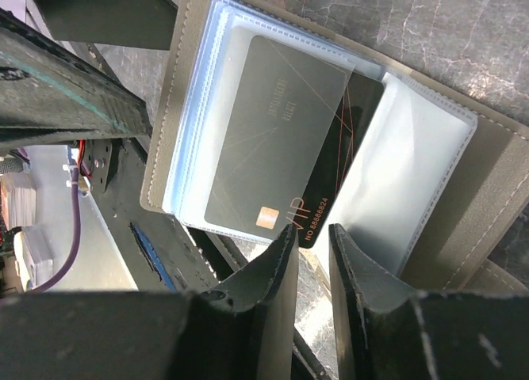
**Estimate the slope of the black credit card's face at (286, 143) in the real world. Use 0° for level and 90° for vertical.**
46 degrees

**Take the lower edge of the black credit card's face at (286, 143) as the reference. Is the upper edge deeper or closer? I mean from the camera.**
closer

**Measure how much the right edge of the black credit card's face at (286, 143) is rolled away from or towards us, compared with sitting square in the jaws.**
away by 2 degrees

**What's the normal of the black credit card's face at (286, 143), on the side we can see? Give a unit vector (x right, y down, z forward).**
(-0.11, 0.43, -0.89)

